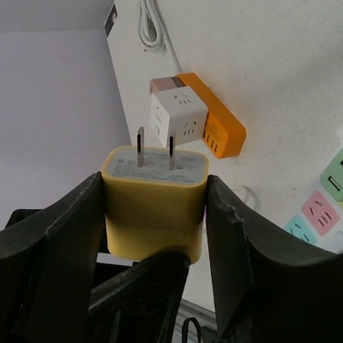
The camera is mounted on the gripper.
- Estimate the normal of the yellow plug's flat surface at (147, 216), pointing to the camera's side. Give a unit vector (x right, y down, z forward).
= (-0.16, 0.54, -0.83)
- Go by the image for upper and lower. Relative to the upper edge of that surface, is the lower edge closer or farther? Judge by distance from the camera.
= farther
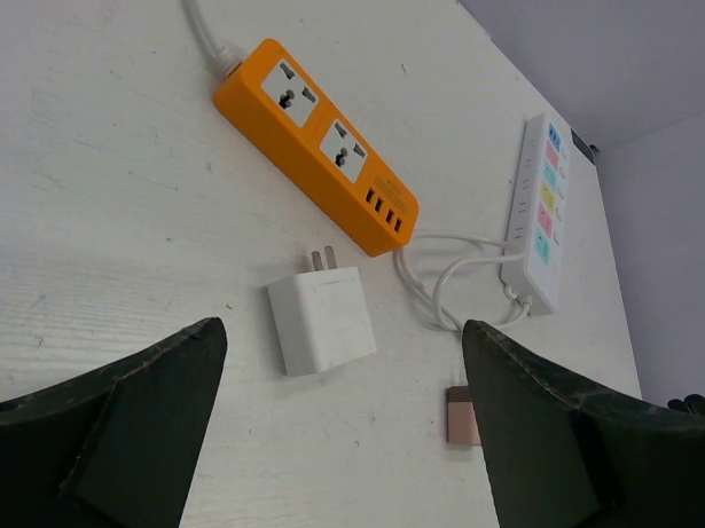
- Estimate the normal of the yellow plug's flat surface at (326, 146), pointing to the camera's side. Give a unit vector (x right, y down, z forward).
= (0.69, -0.21, -0.69)
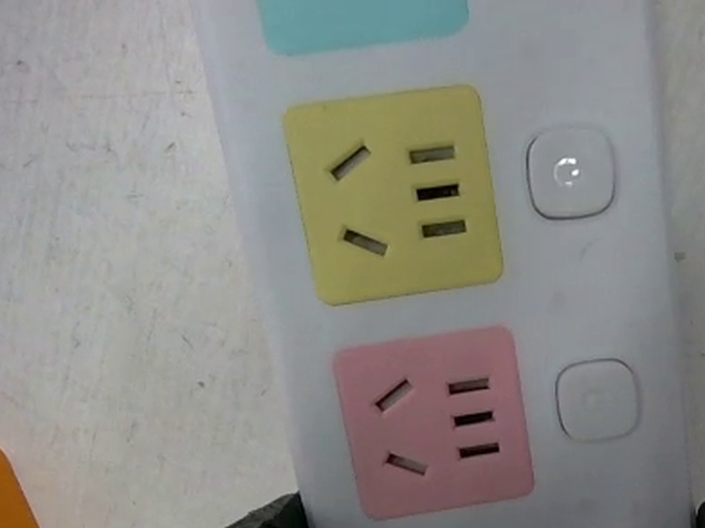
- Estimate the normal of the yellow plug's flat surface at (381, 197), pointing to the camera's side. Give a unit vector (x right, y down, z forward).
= (-0.18, 0.00, -0.98)
